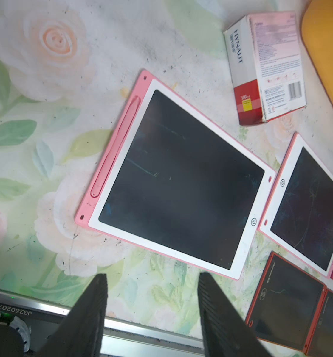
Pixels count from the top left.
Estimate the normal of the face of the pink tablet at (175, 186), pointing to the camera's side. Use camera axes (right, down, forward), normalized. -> x=0.45, y=0.09, z=-0.89
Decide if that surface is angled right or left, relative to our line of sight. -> Right.
